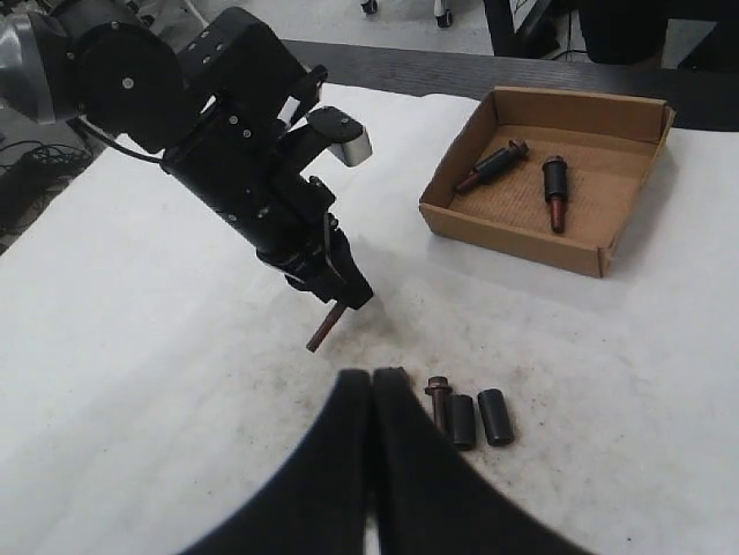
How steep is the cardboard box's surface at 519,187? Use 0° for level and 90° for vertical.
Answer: 0 degrees
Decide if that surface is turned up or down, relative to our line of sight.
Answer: Up
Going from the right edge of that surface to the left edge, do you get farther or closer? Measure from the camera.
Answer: Farther
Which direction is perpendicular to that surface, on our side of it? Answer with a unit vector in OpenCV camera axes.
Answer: (-0.34, -0.54, -0.77)
